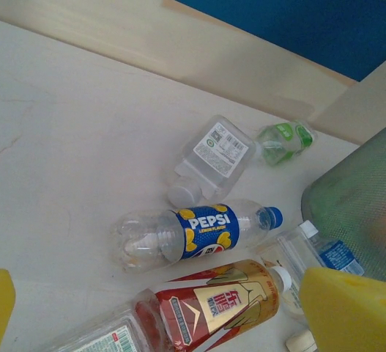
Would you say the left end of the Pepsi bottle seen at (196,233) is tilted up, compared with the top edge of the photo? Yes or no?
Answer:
no
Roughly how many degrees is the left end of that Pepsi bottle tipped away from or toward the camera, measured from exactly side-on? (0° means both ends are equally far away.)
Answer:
37 degrees toward the camera
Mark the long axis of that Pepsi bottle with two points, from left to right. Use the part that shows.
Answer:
(114,249) and (282,216)
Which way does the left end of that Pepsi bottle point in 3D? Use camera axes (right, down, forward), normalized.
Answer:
[-0.82, 0.07, -0.57]
